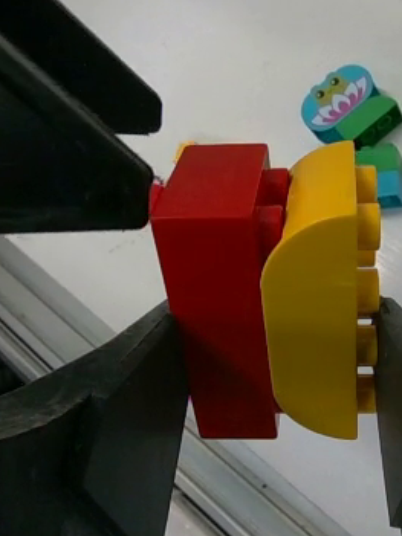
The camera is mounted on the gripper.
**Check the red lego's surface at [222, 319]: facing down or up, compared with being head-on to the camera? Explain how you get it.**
Normal (right, down, forward): [-0.27, 0.58, -0.76]
Result: down

